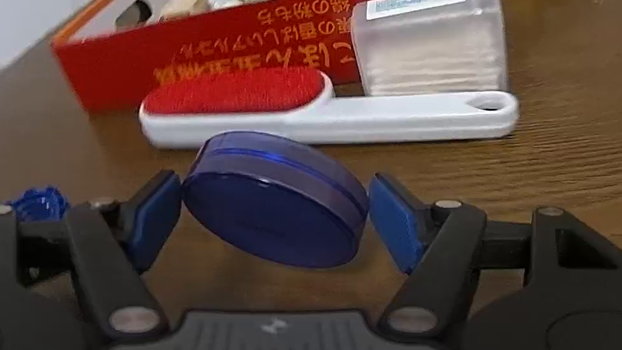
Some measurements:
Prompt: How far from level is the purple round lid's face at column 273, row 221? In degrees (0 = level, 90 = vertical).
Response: 88°.

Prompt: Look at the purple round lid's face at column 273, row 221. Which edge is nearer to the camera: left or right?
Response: Right.

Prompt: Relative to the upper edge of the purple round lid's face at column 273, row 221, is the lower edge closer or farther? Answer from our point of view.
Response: Farther.

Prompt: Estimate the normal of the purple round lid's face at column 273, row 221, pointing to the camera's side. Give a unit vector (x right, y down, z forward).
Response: [-0.25, 0.71, -0.65]

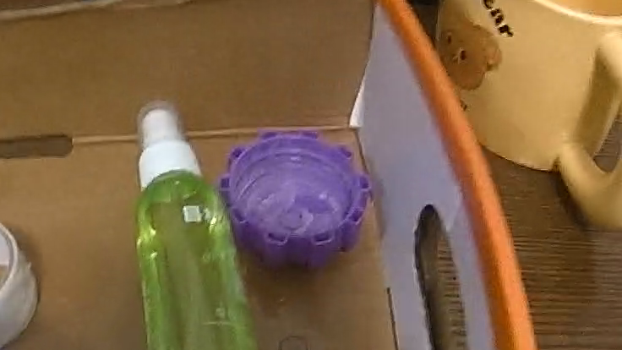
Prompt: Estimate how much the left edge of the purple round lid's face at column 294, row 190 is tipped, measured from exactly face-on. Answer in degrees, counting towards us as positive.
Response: 8

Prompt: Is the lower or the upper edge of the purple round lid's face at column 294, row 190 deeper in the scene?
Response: Upper.

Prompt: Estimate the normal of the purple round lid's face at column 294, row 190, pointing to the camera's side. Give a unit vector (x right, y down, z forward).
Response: [0.13, -0.65, -0.75]

